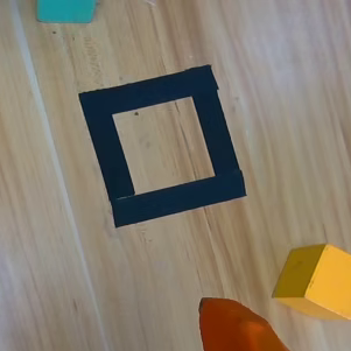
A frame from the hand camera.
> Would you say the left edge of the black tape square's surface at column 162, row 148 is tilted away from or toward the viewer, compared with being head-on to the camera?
toward
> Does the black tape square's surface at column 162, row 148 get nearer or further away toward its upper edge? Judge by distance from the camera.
further away
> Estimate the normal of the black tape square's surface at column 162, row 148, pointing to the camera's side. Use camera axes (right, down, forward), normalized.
x=0.31, y=-0.27, z=-0.91
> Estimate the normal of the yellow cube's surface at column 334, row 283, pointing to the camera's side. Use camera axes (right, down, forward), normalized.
x=0.29, y=-0.26, z=-0.92
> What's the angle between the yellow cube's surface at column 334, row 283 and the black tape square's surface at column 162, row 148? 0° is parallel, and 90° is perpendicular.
1°
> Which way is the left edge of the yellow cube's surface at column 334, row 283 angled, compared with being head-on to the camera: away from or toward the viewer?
toward
